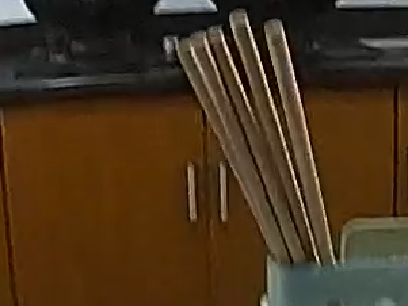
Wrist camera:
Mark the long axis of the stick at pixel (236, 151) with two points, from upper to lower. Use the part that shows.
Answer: (186, 38) and (284, 265)
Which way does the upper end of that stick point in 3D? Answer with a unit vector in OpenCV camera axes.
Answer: x=-0.36, y=-0.80, z=-0.48
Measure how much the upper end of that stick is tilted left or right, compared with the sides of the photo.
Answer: left by 23 degrees
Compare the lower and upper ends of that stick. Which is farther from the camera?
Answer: the lower end
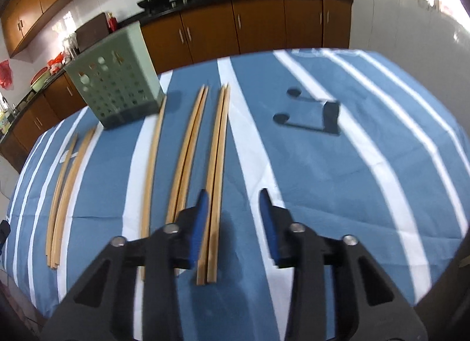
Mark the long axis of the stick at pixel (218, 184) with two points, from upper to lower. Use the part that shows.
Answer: (228, 85) and (211, 282)
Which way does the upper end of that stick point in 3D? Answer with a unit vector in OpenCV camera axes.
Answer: x=0.02, y=-0.83, z=0.55
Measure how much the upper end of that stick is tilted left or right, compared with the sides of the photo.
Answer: right by 5 degrees
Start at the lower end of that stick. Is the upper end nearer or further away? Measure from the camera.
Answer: further away
